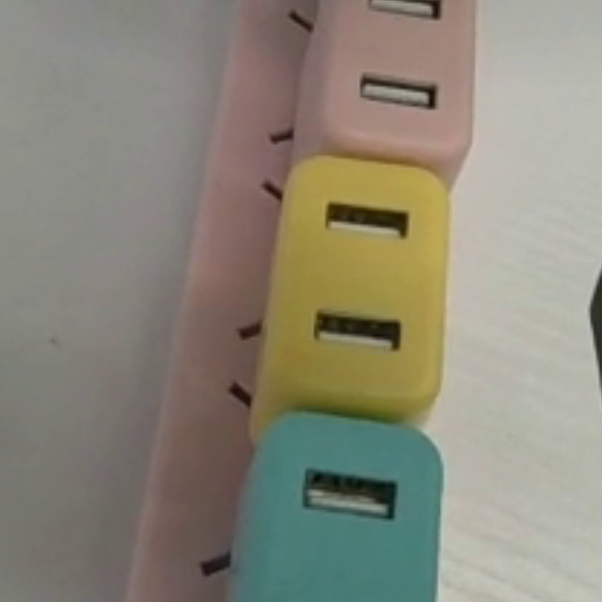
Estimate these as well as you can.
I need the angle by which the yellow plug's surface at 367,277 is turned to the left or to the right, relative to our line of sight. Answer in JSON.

{"direction": "right", "degrees": 8}

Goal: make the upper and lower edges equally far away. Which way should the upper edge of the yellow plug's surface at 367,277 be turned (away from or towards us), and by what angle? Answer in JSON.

{"turn": "towards", "degrees": 23}

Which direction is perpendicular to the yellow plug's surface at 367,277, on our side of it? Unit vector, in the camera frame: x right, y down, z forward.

[0.08, -0.37, -0.93]

